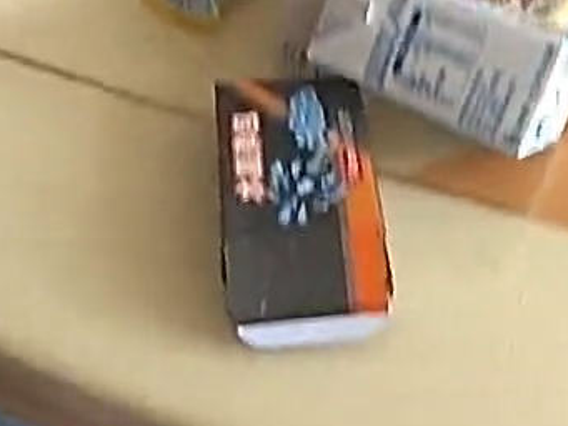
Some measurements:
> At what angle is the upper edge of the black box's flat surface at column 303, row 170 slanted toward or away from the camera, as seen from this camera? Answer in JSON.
{"direction": "away", "degrees": 39}
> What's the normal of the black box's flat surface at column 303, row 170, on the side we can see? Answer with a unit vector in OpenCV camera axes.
x=-0.03, y=-0.60, z=-0.80
